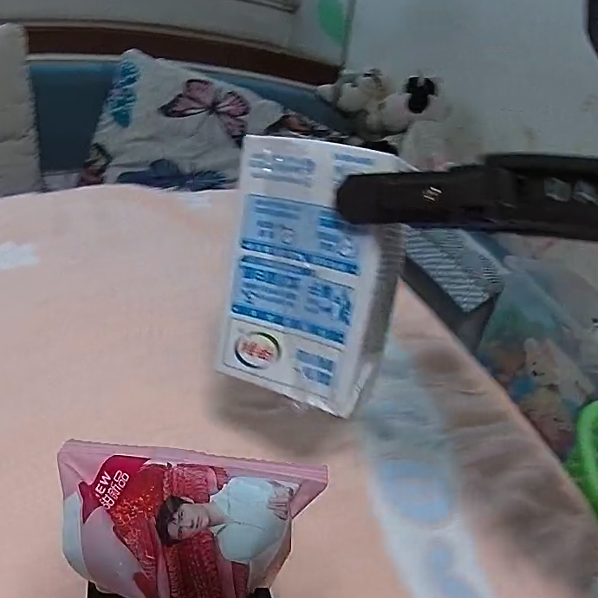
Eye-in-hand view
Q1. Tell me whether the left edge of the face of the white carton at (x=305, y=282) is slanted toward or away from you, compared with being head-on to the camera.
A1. away

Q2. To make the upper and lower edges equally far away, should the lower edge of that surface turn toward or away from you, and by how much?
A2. turn it 2° toward me

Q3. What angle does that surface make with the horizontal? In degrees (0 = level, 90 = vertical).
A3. 75°

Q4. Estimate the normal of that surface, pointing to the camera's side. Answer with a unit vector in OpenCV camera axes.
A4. x=-0.40, y=0.05, z=-0.91

